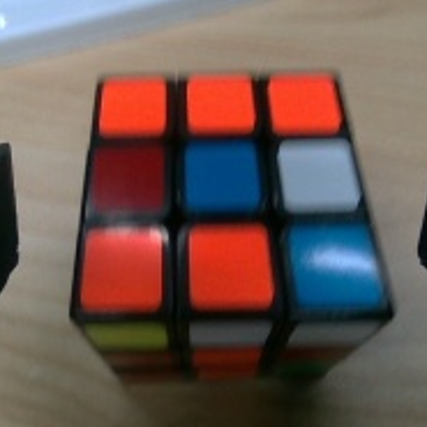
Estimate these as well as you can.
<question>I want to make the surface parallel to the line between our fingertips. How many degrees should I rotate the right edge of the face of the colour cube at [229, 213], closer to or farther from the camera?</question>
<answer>Turn it 2 degrees farther from the camera.</answer>
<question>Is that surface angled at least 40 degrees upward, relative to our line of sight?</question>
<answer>No.</answer>
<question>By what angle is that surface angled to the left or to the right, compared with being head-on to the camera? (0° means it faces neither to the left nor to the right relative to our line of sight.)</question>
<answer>5 degrees right.</answer>
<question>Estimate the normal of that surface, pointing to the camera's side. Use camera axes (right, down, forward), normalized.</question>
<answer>(0.05, -0.41, -0.91)</answer>
